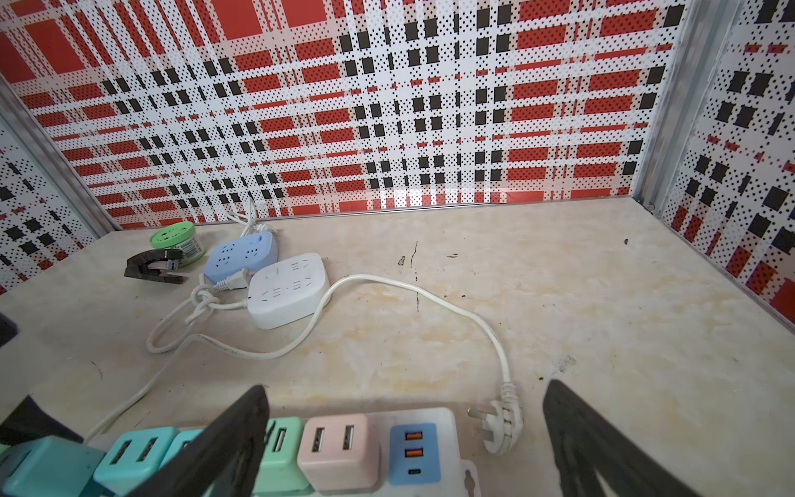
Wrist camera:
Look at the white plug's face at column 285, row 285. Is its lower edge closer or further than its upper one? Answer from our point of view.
Closer.
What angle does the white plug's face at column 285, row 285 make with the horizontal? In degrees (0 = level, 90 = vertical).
0°.
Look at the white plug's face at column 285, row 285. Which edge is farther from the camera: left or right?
Left.
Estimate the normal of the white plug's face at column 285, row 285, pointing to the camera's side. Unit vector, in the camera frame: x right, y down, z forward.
(-0.15, -0.82, -0.55)
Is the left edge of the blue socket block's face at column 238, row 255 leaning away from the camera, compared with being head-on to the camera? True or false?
True.
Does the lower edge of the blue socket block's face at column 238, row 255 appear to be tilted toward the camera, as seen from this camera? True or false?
True.
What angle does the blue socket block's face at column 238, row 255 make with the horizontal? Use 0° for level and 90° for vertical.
2°.
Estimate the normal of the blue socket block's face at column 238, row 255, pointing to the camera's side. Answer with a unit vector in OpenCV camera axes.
(-0.13, -0.80, -0.58)
